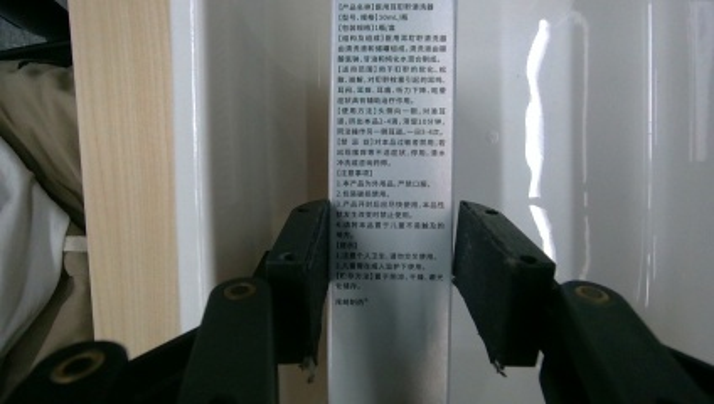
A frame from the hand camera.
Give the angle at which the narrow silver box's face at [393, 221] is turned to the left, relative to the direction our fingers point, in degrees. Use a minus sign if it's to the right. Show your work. Normal (right, down, forward): (-0.03, -0.02, -1.00)
Fingers: (-0.01, -0.31, 0.95)
Result: 3
